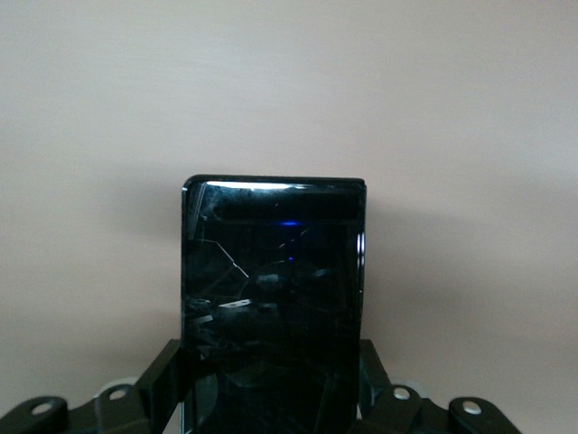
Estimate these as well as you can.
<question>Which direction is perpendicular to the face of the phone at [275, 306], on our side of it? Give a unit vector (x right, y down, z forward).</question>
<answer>(0.02, 0.04, -1.00)</answer>
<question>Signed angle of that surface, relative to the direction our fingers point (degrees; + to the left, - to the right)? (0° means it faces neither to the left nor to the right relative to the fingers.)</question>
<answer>-2</answer>
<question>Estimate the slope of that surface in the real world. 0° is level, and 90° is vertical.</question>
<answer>9 degrees</answer>
